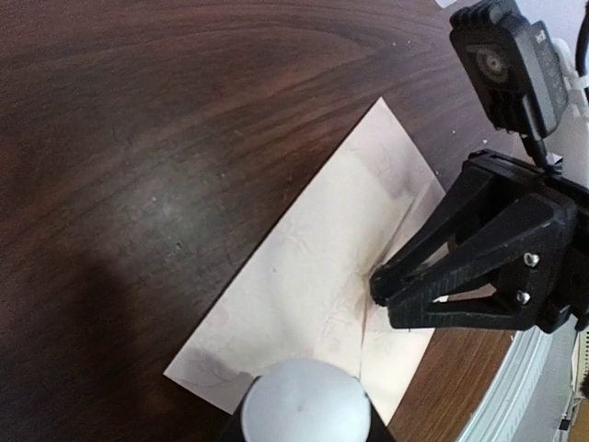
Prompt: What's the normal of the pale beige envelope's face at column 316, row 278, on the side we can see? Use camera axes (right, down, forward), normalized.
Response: (0.52, -0.13, -0.84)

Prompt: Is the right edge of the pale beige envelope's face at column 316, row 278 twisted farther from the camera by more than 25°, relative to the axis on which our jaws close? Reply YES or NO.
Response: YES

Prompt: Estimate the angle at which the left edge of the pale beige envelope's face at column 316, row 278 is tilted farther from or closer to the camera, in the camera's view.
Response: closer to the camera by 36°

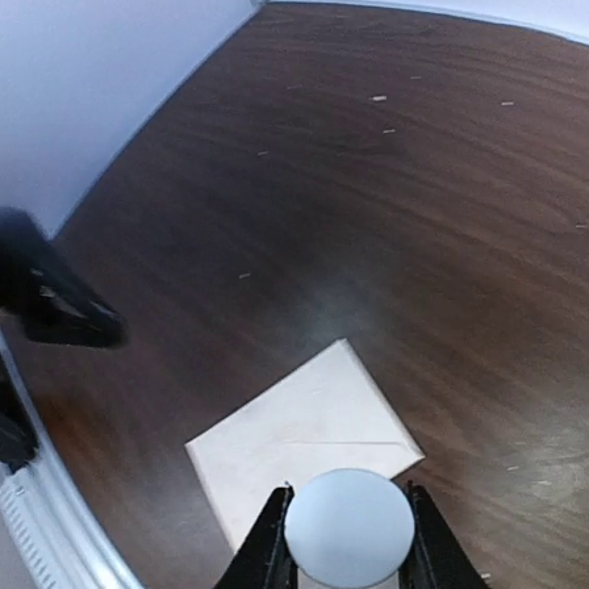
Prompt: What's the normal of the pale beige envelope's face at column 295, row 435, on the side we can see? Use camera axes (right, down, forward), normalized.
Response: (-0.41, -0.41, -0.82)

